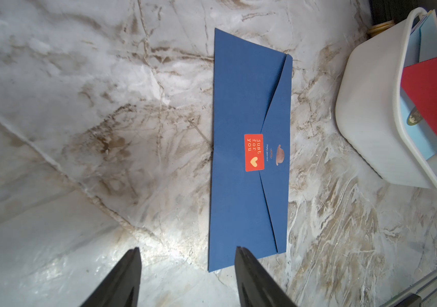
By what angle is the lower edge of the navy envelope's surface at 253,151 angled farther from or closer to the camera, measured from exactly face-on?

Closer to the camera by 2 deg.

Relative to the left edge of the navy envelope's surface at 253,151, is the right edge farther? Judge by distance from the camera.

Yes.

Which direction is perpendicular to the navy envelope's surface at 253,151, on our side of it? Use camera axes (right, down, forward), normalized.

[0.55, -0.02, -0.83]

